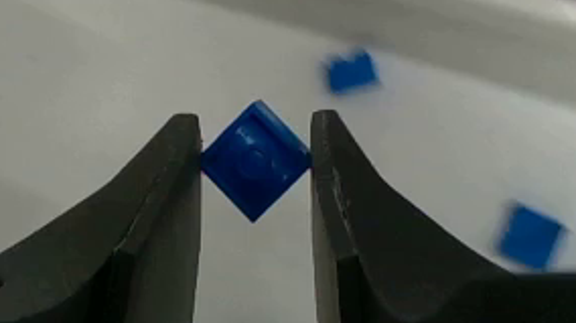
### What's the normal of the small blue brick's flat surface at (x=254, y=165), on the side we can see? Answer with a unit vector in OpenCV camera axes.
x=0.06, y=0.27, z=-0.96

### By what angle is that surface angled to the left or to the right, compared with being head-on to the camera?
To the right by 1 deg

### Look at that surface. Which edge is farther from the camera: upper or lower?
The lower edge

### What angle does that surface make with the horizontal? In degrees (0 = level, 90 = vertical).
24 deg

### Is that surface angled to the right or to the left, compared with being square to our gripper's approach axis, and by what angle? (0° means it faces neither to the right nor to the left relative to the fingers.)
To the right by 5 deg

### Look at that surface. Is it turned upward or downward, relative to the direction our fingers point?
Upward

